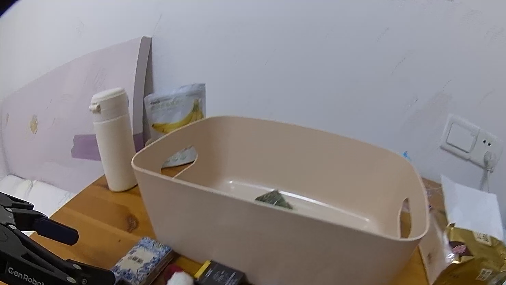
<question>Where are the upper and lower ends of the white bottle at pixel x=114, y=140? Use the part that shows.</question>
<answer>x=109, y=89 and x=122, y=190</answer>
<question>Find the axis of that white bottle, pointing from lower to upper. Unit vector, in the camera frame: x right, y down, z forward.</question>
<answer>(0.09, -0.93, -0.35)</answer>
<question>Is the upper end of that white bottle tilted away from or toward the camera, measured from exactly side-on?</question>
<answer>Toward</answer>
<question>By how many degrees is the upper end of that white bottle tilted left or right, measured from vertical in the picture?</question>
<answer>8 degrees left</answer>
